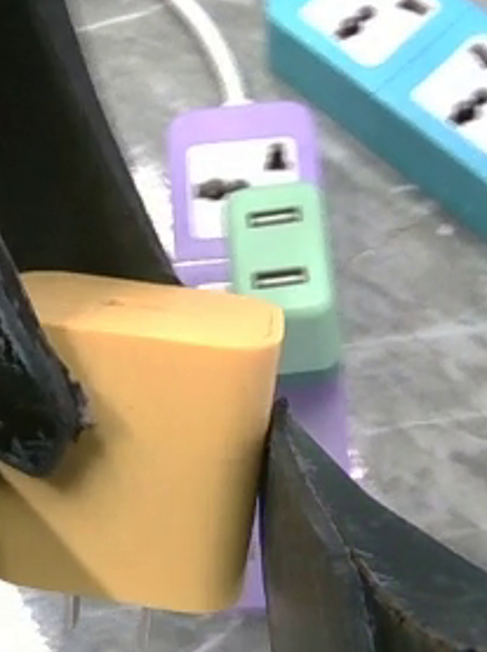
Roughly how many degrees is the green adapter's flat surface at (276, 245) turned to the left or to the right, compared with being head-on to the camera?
left by 6 degrees
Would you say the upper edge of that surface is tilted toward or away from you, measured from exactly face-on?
away
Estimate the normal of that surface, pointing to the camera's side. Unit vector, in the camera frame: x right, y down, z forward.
[-0.12, -0.44, -0.89]
